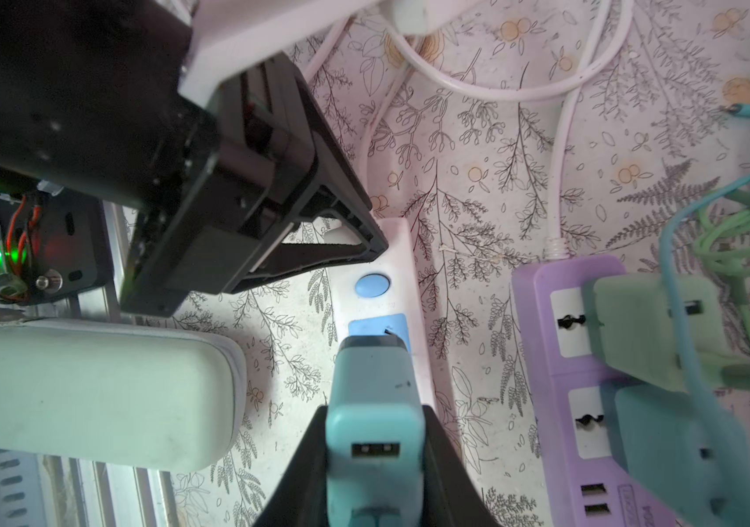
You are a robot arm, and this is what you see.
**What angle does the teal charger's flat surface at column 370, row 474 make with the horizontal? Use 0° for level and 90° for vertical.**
12 degrees

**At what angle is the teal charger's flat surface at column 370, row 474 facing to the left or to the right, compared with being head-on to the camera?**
0 degrees

